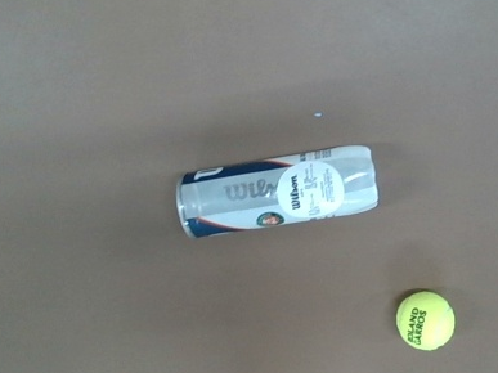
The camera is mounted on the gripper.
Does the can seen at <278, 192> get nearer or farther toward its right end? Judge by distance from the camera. nearer
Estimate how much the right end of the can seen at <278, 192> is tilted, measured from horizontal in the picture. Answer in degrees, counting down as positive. -9
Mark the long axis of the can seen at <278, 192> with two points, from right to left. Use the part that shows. <376, 177> and <177, 208>
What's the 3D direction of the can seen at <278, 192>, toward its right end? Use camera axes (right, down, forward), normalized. x=0.97, y=-0.16, z=-0.19
